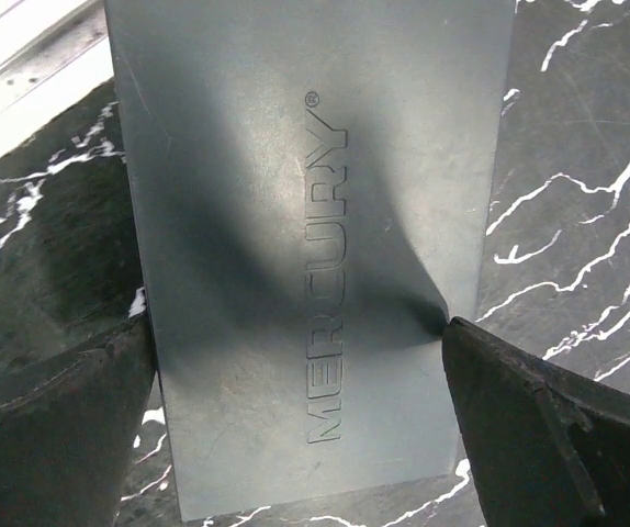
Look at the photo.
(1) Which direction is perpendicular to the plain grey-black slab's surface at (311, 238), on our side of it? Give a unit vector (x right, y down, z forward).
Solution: (0.21, 0.33, -0.92)
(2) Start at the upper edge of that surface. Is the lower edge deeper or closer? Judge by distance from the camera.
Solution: Deeper.
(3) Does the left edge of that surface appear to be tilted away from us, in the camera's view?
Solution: Nope.
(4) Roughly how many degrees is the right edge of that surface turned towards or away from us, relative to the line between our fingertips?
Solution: Away from us by 11 degrees.
